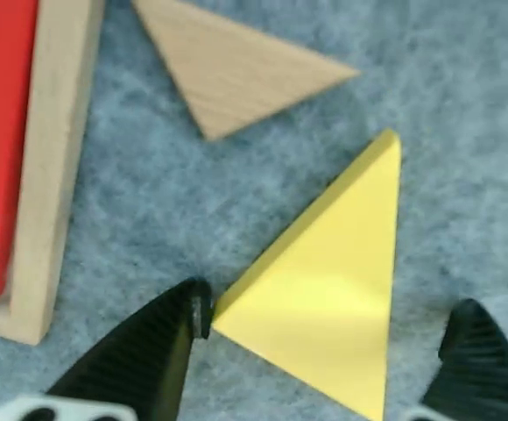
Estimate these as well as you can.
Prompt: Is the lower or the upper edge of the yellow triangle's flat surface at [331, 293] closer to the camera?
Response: The upper edge

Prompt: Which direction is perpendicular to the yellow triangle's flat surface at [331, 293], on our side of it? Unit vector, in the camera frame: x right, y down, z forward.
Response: (-0.03, 0.50, -0.87)

